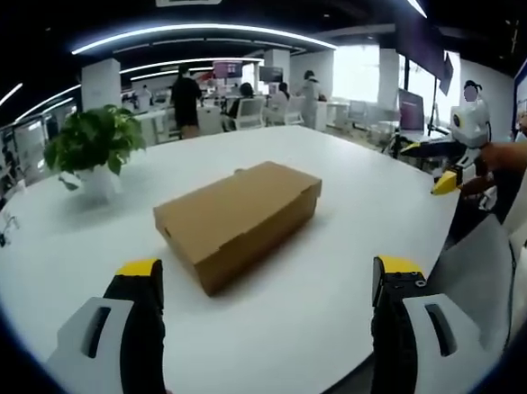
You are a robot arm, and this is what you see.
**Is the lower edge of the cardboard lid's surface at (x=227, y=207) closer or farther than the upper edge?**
closer

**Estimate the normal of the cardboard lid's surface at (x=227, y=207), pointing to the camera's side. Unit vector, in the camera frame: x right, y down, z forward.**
x=0.01, y=-0.84, z=-0.54

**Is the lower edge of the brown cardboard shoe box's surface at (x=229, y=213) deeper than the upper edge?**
no

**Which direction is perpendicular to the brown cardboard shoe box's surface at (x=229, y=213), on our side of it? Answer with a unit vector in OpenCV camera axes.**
x=0.01, y=-0.84, z=-0.54

